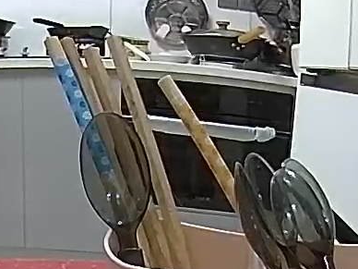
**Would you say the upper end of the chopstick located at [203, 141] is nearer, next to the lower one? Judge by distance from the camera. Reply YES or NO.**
NO

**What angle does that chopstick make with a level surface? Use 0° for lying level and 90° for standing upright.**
50°

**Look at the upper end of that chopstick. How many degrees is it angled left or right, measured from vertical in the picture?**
left by 30°

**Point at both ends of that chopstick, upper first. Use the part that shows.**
[163, 76] and [240, 208]

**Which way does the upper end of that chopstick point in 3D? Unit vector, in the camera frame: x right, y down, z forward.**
[-0.47, -0.84, 0.28]

